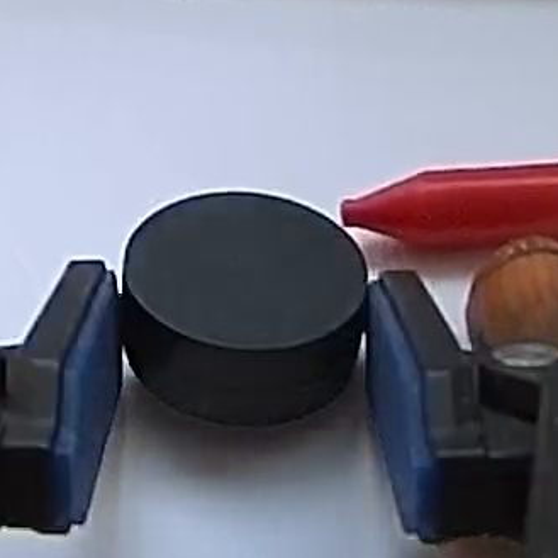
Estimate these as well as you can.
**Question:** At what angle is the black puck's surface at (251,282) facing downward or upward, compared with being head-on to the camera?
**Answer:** Up by 41 degrees

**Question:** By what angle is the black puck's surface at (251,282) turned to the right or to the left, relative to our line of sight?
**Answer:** Right by 5 degrees

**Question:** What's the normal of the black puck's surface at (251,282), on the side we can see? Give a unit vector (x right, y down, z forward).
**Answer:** (0.08, -0.66, -0.75)

